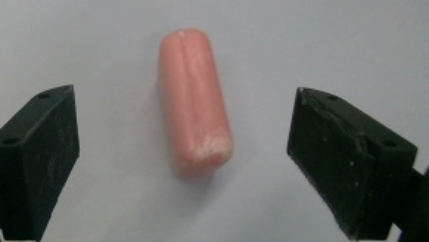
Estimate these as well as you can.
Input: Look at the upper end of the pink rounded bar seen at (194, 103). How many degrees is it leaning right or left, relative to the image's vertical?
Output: 9 degrees left.
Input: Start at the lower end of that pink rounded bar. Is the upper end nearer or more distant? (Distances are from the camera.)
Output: More distant.
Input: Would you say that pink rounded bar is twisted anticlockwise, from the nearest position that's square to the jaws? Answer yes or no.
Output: Yes.
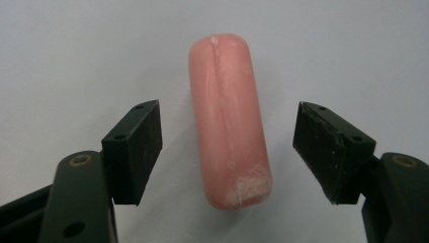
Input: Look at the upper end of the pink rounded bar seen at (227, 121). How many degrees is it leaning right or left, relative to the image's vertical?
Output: 9 degrees left.
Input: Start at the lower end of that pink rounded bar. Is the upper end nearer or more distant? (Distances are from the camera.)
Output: More distant.
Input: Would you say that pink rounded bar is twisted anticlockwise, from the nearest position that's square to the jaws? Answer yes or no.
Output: Yes.
